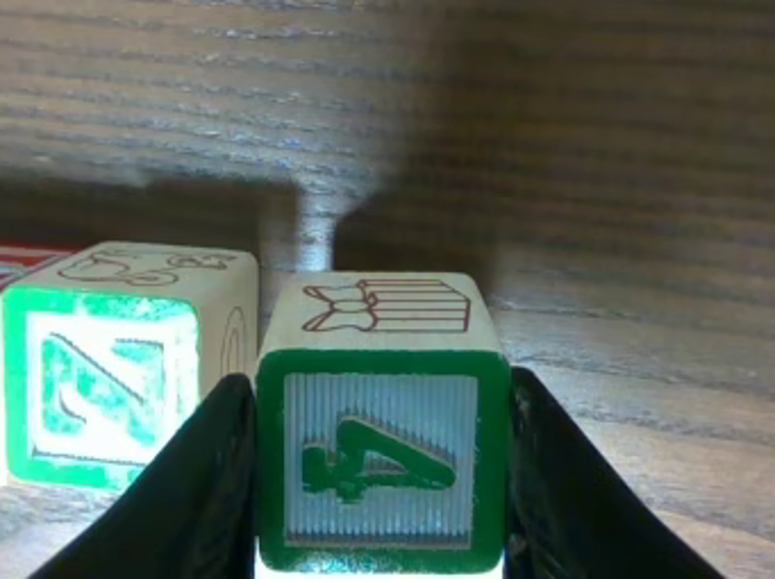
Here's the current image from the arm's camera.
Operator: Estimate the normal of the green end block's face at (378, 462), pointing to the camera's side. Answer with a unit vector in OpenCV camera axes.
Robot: x=0.04, y=0.13, z=-0.99
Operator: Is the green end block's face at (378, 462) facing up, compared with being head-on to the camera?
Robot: no
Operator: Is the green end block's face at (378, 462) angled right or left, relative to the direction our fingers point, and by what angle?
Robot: right by 1°
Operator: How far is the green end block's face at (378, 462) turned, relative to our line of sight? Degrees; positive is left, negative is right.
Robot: -2
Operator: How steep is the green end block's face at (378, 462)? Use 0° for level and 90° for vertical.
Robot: 12°
